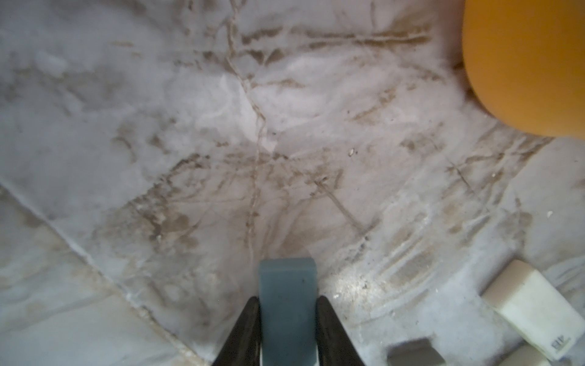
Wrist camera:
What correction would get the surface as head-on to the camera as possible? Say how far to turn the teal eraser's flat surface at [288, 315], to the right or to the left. Turn it left by 2°.
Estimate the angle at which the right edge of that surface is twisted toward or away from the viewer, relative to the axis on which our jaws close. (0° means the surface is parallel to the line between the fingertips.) Away by 2°.
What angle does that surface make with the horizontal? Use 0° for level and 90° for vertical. 8°.
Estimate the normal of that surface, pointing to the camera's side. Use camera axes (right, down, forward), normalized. [0.05, -0.02, -1.00]
